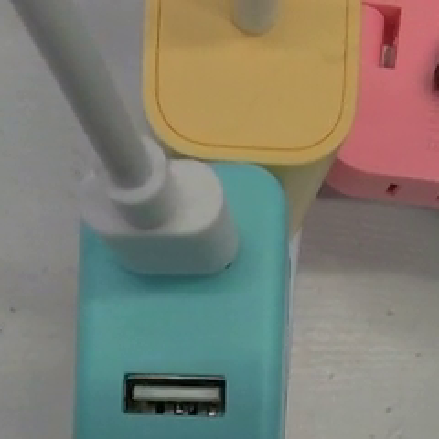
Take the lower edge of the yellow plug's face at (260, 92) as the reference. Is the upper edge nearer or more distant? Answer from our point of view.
more distant
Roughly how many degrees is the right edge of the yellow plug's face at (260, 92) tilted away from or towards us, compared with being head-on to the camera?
away by 6°
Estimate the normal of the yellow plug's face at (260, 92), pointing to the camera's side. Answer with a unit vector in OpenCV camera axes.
[0.04, -0.29, -0.96]
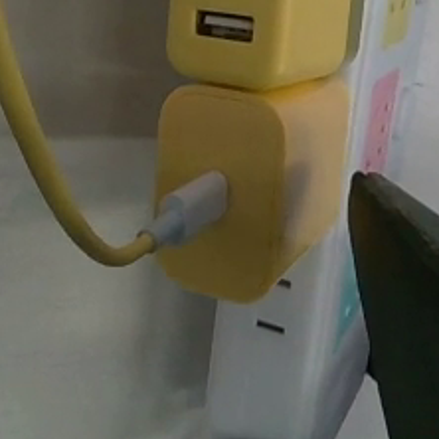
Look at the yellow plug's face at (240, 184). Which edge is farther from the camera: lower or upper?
lower
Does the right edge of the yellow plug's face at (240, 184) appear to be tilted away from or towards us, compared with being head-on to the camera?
towards
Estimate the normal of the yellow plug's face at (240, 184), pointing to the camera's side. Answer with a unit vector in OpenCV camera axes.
[-0.35, 0.36, -0.87]
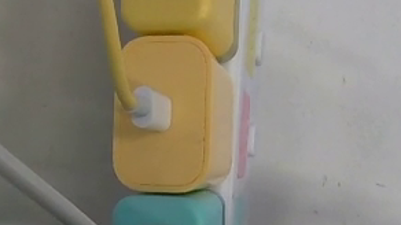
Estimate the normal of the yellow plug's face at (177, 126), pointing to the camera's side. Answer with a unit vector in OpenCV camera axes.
[-0.21, -0.08, -0.97]
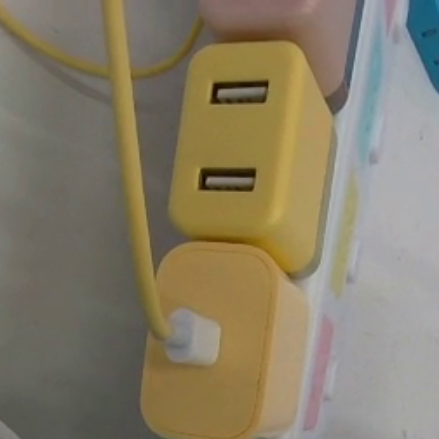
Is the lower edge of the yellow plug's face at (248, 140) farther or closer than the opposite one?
closer
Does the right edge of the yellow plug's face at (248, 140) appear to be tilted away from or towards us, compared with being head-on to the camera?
towards
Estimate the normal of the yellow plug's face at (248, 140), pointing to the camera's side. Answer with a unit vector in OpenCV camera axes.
[-0.32, -0.29, -0.90]
